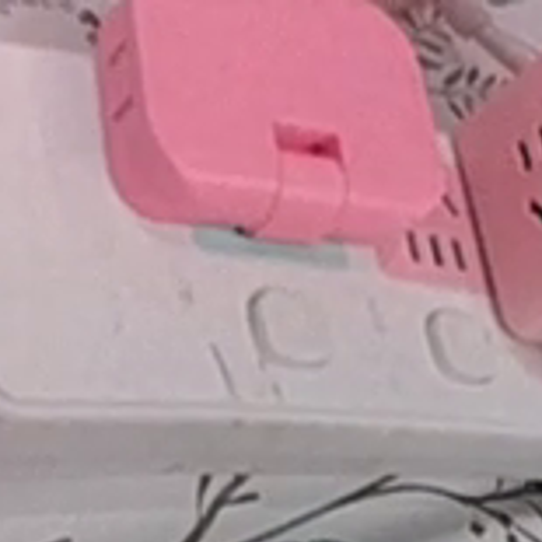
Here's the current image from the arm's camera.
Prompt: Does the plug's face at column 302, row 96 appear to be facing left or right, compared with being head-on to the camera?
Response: right

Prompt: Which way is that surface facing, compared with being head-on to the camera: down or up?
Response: up

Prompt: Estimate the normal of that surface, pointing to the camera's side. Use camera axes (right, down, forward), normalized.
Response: x=0.50, y=-0.50, z=-0.71

